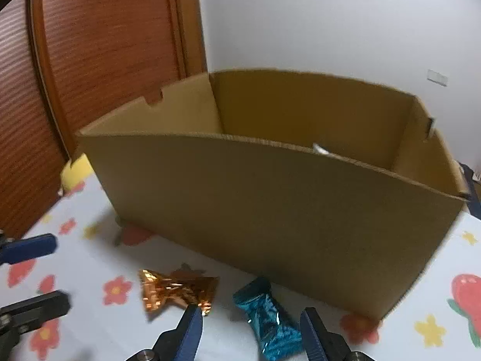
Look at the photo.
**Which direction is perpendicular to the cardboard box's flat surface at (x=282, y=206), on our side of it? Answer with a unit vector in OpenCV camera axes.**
(-0.49, 0.56, -0.67)

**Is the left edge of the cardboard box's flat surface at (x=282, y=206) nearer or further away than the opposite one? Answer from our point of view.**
Further away.

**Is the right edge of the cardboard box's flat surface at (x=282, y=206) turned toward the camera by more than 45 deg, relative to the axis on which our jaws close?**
No.

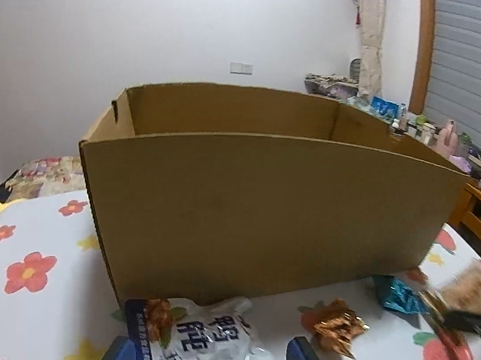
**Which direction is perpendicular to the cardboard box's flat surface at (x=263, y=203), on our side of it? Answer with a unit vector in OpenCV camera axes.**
(0.28, 0.48, -0.83)

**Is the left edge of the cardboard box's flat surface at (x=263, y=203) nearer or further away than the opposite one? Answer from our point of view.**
Nearer.

